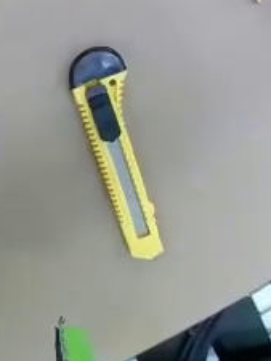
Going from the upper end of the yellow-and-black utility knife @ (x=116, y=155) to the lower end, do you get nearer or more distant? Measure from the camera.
more distant

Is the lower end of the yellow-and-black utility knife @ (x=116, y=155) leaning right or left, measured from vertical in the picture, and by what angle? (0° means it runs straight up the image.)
right by 17 degrees

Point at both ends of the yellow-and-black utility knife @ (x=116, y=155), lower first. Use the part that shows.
(x=146, y=260) and (x=83, y=51)

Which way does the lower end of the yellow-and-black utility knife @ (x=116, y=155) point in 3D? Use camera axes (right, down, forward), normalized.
(0.26, 0.90, 0.36)

